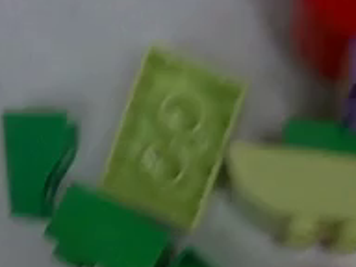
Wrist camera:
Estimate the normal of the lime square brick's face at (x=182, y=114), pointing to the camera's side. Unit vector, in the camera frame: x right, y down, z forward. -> [-0.11, -0.21, -0.97]
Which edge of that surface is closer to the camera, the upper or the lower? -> lower
